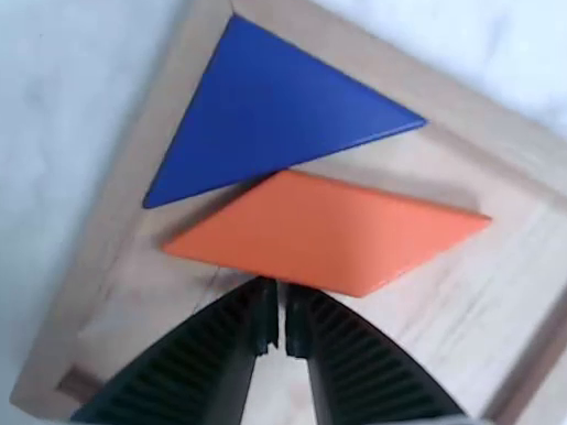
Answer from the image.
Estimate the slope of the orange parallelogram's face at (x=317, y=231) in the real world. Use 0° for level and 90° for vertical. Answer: 3°
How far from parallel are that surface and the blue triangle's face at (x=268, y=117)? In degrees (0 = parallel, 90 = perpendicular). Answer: 3°
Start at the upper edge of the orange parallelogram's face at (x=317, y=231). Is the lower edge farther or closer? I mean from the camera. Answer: farther
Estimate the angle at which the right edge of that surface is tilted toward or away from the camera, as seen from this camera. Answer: 0°
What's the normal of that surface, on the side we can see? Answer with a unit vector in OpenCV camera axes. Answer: (-0.07, 0.22, -0.97)
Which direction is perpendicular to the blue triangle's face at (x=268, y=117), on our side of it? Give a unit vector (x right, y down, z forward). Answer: (-0.07, 0.17, -0.98)
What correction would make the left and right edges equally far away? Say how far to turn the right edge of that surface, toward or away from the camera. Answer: turn it away from the camera by 6°
